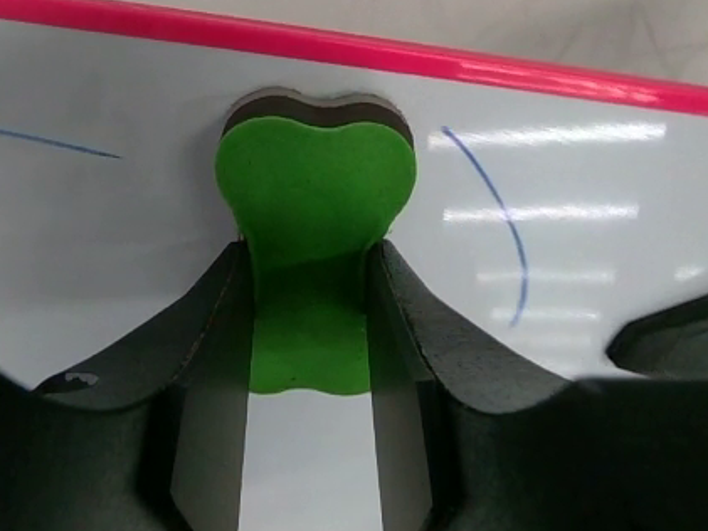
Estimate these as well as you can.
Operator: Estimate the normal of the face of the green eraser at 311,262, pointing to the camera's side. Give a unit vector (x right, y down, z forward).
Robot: (0.09, 0.53, -0.84)
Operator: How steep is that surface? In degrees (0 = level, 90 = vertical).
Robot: 30 degrees
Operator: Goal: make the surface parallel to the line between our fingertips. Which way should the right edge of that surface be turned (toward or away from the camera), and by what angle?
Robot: turn it toward the camera by 3 degrees
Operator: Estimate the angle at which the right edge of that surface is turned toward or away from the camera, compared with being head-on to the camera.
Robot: away from the camera by 2 degrees
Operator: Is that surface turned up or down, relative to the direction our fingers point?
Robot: up
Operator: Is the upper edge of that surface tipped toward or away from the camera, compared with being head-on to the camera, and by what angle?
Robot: toward the camera by 32 degrees
